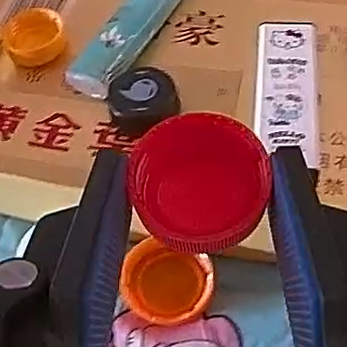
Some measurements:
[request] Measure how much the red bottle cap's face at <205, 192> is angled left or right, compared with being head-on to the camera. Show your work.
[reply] Normal (right, down, forward): [-0.21, -0.34, -0.92]
Result: 10° left
